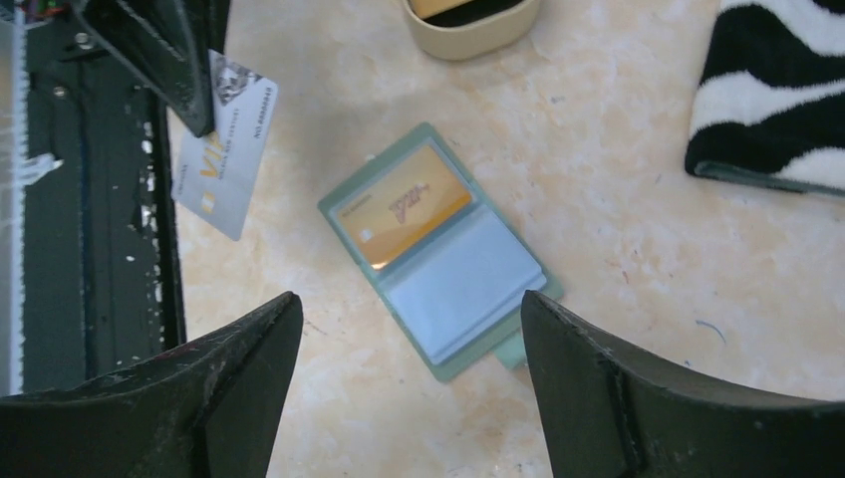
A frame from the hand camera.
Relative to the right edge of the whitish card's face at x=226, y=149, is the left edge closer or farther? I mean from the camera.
farther
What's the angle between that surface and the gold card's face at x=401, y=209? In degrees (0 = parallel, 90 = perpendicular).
27°
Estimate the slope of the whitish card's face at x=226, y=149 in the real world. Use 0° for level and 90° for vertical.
28°
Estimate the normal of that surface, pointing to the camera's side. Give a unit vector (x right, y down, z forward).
(-0.41, 0.19, -0.89)
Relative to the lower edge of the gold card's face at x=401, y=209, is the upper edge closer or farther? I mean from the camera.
farther
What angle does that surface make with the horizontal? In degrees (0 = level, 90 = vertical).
1°
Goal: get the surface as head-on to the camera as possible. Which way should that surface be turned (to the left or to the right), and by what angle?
turn it 11° to the right
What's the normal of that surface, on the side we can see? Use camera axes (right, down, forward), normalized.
(-0.13, -0.18, -0.98)
